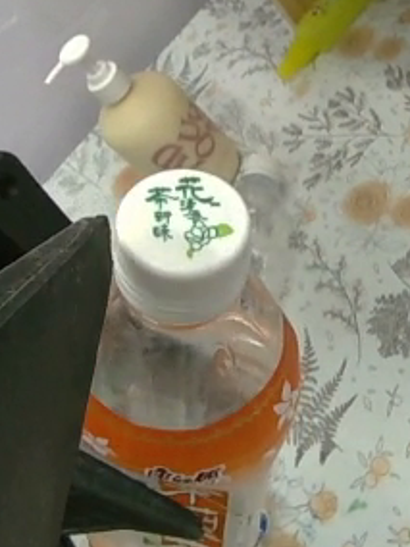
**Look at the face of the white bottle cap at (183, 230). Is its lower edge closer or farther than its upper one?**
closer

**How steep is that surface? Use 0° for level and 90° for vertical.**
33°

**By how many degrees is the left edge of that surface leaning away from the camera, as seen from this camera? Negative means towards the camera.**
4

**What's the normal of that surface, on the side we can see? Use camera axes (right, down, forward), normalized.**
[-0.04, -0.44, -0.90]

